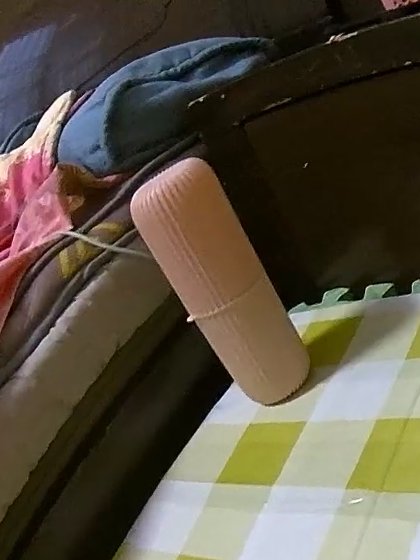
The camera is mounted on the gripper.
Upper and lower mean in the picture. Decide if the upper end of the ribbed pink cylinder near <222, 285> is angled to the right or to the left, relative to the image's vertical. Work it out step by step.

Ends: upper <160, 171>; lower <290, 398>
Result: Left.

